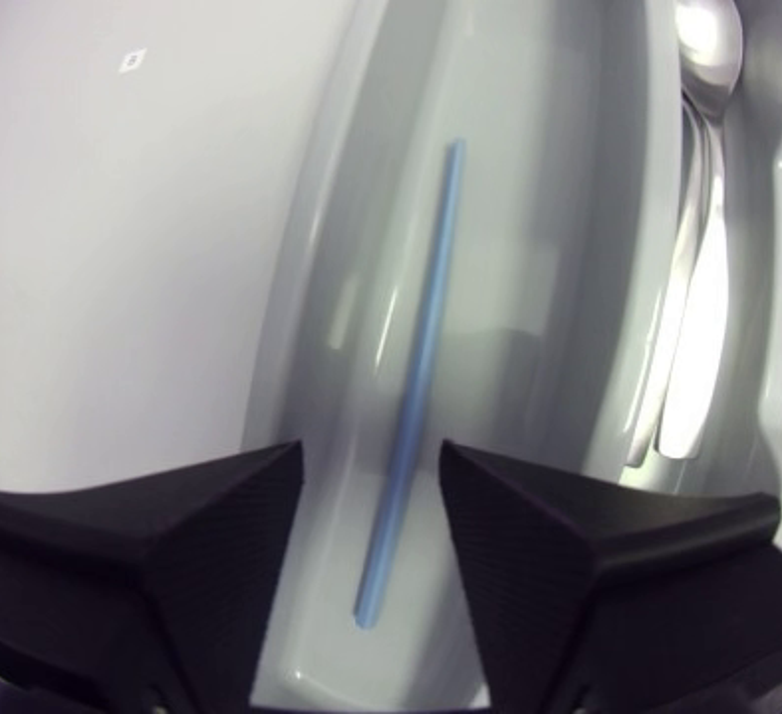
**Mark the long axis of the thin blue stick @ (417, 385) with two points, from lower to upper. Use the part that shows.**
(364, 628) and (460, 139)

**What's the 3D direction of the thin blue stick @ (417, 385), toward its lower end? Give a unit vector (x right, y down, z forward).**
(-0.19, 0.98, 0.01)

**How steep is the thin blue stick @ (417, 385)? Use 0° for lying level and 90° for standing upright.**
0°

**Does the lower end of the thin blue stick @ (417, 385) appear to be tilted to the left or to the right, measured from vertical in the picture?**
Left

